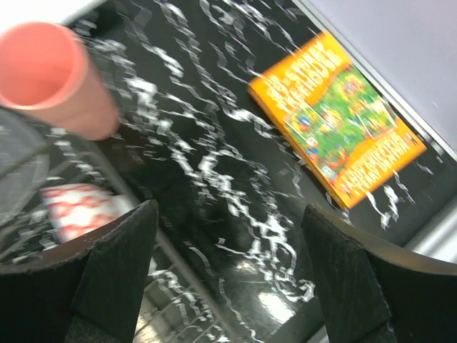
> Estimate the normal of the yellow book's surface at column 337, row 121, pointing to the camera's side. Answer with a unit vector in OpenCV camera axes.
[0.01, -0.19, -0.98]
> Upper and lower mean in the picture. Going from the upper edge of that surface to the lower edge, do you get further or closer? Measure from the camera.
closer
